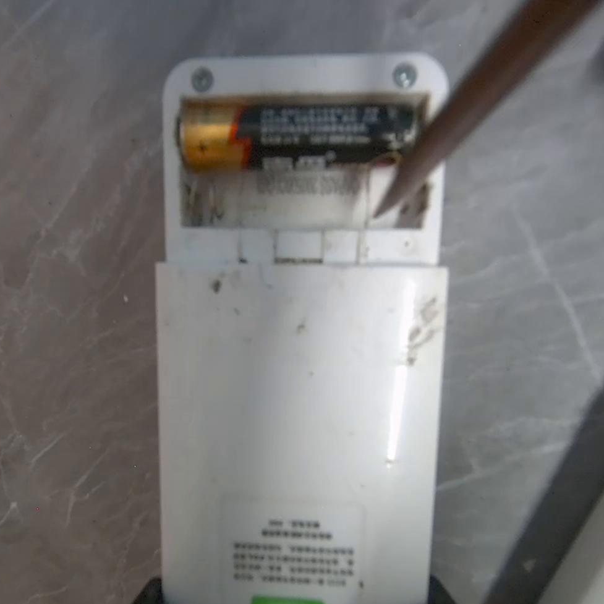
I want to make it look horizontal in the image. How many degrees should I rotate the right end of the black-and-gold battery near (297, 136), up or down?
Turn it 1° down.
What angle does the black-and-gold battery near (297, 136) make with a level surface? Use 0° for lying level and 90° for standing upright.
17°.
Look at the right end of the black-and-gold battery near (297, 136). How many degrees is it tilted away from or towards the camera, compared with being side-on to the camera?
6° towards.
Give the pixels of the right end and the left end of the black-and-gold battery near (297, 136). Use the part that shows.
(418, 134) and (177, 139)
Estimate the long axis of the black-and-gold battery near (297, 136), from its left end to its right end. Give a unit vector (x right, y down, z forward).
[1.00, 0.02, -0.08]
